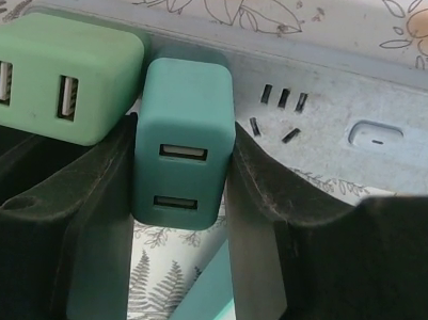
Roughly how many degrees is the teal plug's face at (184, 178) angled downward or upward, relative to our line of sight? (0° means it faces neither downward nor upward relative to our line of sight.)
37 degrees down

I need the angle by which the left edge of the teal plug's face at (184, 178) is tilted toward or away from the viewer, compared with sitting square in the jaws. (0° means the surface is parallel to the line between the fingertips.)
1 degree away

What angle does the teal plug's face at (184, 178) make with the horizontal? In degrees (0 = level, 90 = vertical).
8 degrees

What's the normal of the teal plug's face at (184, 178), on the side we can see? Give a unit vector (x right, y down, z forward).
x=0.03, y=0.57, z=-0.82

